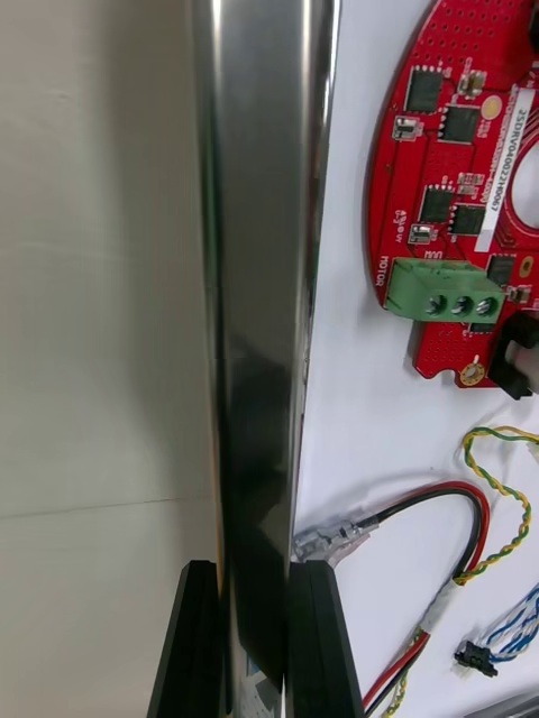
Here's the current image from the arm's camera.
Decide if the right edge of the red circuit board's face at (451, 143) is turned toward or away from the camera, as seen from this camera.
Away

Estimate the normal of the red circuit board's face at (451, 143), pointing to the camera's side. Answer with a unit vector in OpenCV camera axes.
(0.21, 0.45, -0.87)

